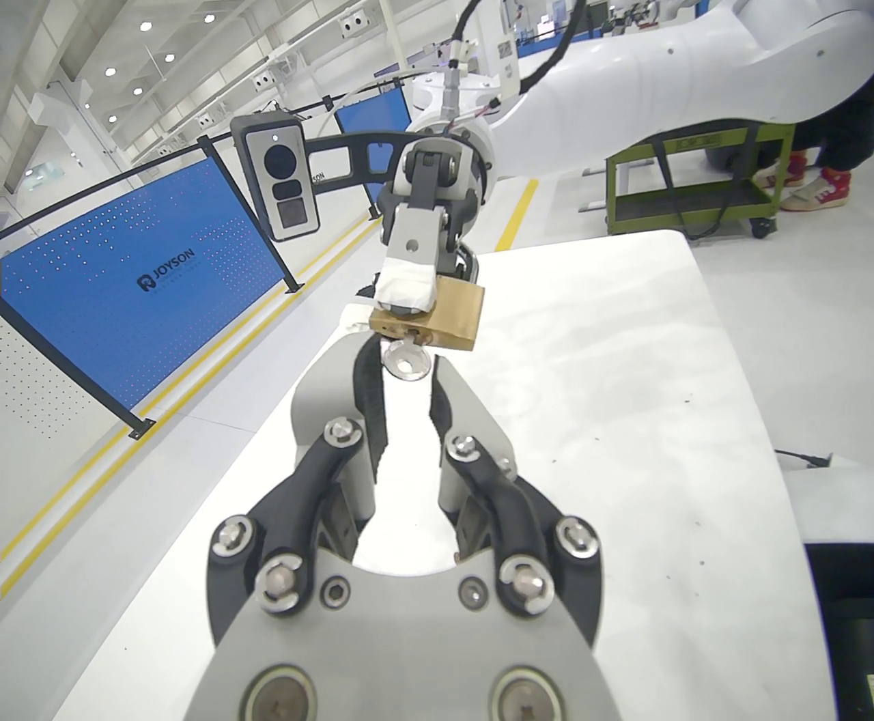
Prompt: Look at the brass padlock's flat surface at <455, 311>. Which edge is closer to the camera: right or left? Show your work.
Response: Normal (right, down, forward): (0.28, -0.41, -0.87)
Result: The left edge

